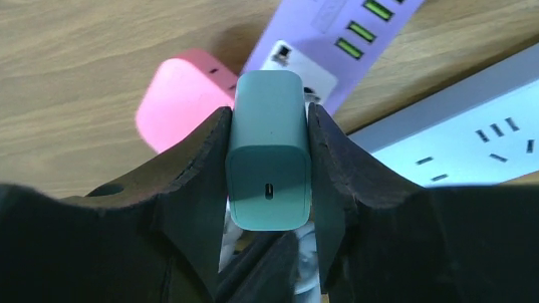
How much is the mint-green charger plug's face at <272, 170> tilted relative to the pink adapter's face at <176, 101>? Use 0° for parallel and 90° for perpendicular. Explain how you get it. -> Normal (right, down, forward): (-0.04, 0.61, -0.79)
Other normal: (-0.37, 0.52, -0.77)
Result: 20°
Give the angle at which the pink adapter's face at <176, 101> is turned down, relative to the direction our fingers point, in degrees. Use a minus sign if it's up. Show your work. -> Normal (right, down, forward): (-0.37, 0.52, -0.77)
Fingers: (0.02, -0.89, 0.46)
Result: -29
